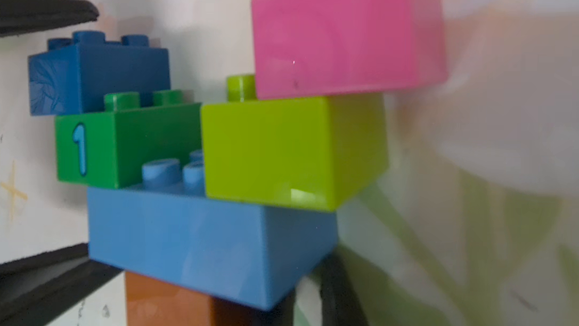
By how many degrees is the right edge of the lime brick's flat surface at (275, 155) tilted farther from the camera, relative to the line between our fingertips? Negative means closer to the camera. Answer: -26
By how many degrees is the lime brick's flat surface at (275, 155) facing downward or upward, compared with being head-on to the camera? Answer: 13 degrees downward
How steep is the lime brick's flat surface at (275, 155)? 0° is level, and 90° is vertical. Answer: 4 degrees
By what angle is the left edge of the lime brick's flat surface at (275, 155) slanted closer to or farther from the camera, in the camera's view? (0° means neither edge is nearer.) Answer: 32 degrees farther from the camera
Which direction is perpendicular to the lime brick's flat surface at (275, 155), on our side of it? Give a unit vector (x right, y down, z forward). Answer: x=-0.49, y=0.22, z=-0.85
